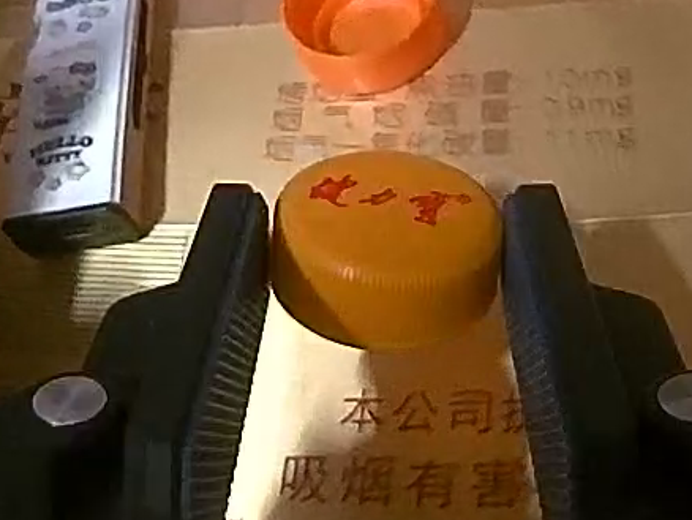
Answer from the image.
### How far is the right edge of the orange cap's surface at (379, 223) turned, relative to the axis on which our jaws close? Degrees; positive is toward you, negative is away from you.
-3

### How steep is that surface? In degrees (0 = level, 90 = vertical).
21 degrees

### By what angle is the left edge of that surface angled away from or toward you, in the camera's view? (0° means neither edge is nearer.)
toward by 4 degrees

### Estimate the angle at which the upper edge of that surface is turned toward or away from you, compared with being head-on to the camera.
away by 46 degrees

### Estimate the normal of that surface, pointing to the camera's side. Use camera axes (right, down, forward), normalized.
(0.03, -0.70, -0.72)

